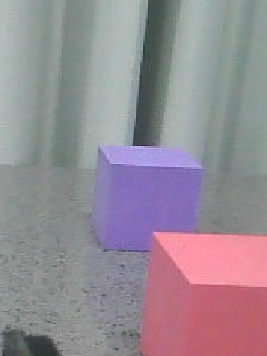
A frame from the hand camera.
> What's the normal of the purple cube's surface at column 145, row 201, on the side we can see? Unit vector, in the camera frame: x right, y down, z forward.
[0.20, 0.31, -0.93]
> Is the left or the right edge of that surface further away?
Right.
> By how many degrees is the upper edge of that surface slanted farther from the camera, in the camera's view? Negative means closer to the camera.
-20
